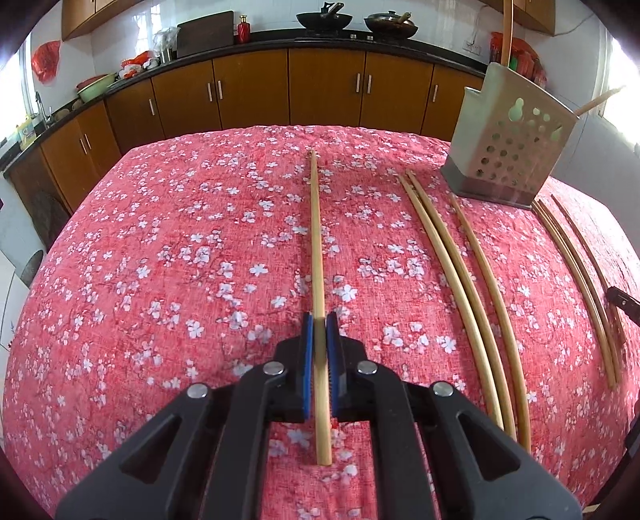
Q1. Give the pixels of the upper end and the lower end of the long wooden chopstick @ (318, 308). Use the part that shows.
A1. (313, 149) and (325, 465)

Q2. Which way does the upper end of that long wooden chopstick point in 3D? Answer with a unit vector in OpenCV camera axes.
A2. [-0.04, -0.78, 0.62]

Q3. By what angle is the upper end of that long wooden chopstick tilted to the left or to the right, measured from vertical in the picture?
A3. Left by 2 degrees.

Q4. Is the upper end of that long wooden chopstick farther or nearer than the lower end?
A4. Farther.

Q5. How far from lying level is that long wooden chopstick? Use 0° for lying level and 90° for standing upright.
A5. 0 degrees.

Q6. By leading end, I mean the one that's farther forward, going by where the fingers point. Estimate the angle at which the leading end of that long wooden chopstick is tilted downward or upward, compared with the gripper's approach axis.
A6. Up by 36 degrees.

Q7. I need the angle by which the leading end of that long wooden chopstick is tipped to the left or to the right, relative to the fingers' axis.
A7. Left by 2 degrees.

